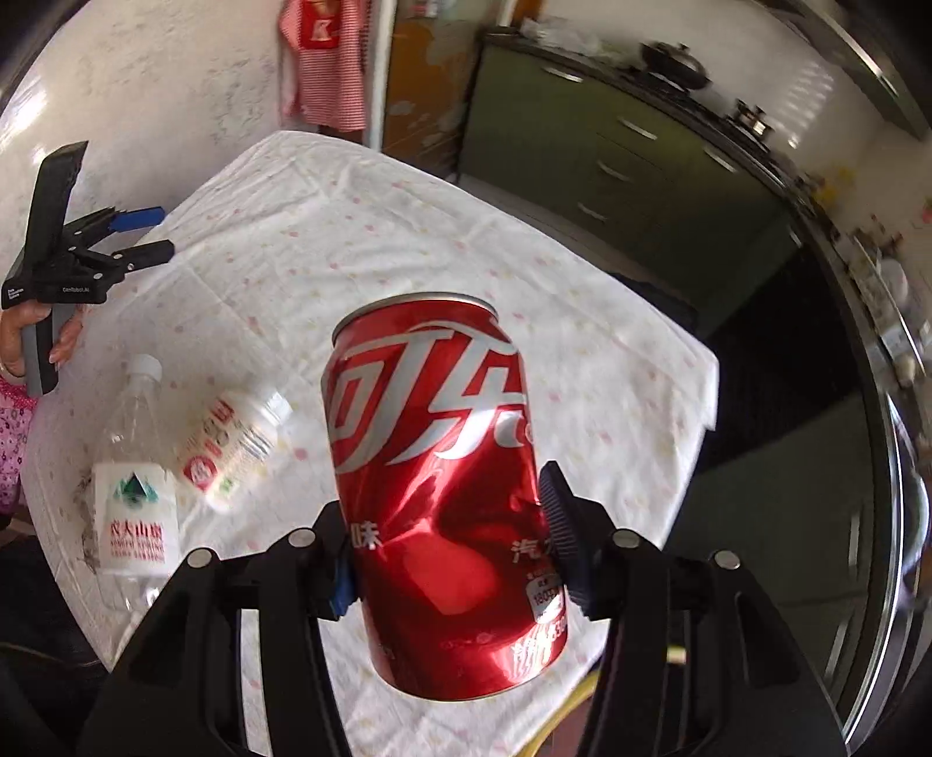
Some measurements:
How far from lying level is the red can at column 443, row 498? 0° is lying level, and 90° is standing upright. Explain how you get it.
Ends: upper column 412, row 294; lower column 481, row 696
Axis, lower to upper (right, down, forward): [-0.17, -0.95, 0.25]
Up: [0.17, -0.45, -0.88]
Result: 10 degrees
